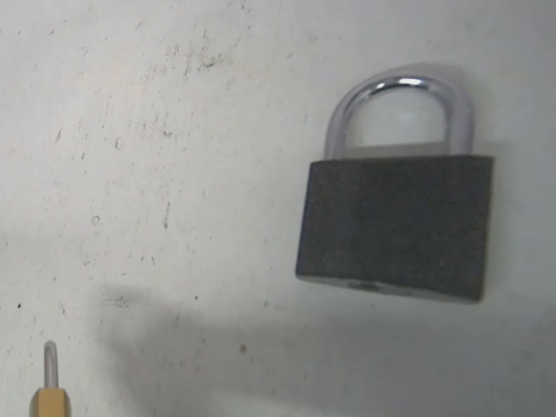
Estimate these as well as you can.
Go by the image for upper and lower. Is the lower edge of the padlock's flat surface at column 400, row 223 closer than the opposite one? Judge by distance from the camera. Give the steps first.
Normal (right, down, forward): x=-0.23, y=-0.30, z=-0.93
Result: yes
